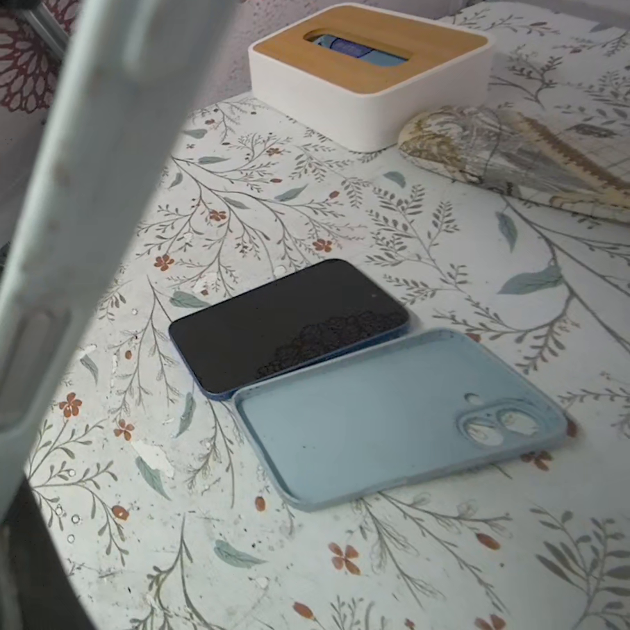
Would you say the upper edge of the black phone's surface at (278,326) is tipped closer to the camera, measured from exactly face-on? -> no
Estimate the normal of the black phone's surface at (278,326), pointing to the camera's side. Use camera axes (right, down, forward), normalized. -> [0.01, -0.64, -0.77]
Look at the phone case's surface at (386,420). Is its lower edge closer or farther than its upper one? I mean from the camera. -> closer
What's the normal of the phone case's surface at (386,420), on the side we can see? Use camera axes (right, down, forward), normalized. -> [0.03, -0.63, -0.77]
